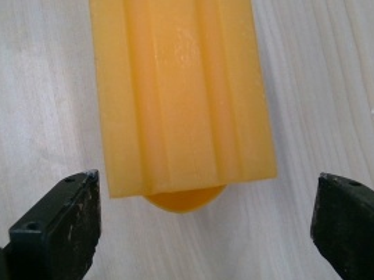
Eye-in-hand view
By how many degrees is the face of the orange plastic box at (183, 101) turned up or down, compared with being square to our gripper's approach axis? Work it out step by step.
Normal (right, down, forward): [0.08, -0.17, -0.98]
Fingers: [-0.04, -0.22, 0.97]
Result: 23° up
